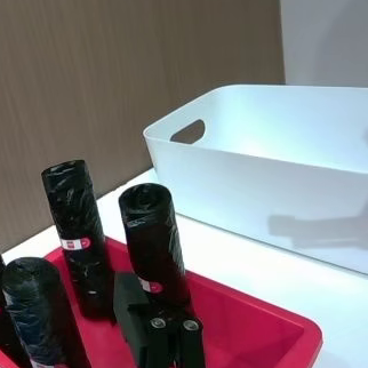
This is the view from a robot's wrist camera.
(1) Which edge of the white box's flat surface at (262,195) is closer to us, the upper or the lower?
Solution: The upper edge.
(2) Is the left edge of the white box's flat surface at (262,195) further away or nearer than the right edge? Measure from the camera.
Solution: Further away.
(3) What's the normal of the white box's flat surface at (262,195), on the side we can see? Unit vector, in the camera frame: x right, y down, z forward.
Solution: [-0.60, 0.53, -0.60]
